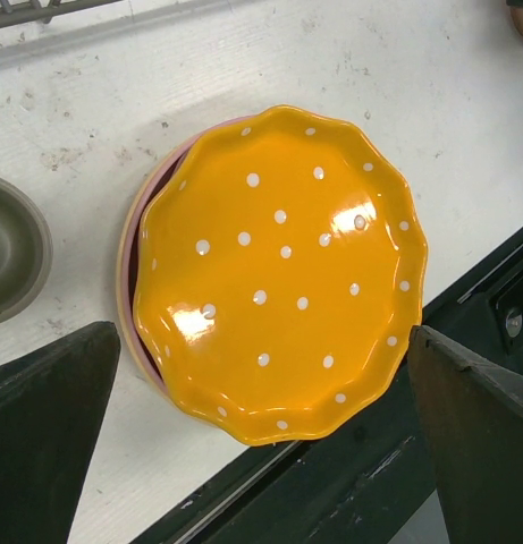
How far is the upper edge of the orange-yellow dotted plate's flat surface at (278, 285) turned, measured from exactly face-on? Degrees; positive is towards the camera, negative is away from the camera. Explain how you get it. Normal (right, down, forward): [0.45, 0.07, -0.89]
Result: 6
